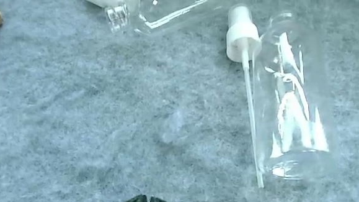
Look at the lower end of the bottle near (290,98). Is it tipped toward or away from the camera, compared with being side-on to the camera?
toward the camera
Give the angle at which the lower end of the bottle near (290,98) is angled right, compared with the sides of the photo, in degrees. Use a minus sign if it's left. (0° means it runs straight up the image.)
1
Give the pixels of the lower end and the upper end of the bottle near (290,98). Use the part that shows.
(292,179) and (288,10)
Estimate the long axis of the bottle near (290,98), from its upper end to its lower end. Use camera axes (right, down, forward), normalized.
[-0.14, 0.81, -0.57]
